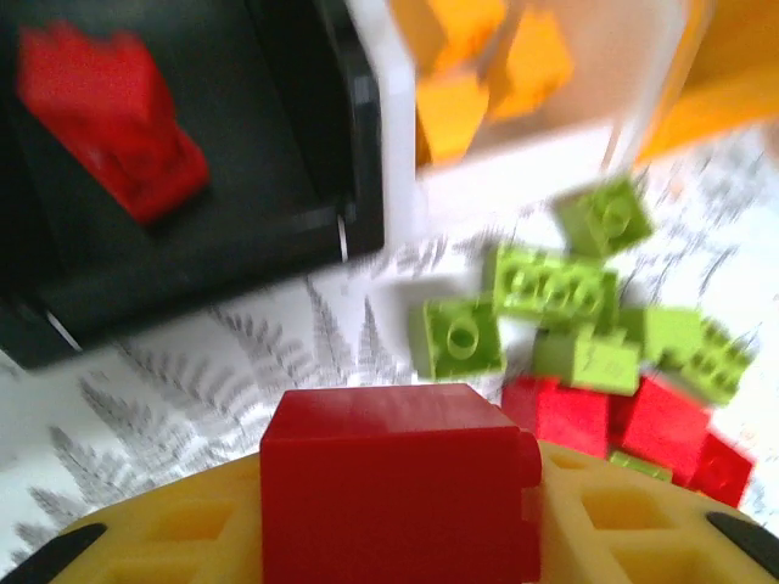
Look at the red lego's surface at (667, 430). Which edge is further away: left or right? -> the right edge
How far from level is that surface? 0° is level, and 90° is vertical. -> 0 deg
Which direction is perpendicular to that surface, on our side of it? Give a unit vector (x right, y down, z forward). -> x=0.26, y=-0.11, z=-0.96
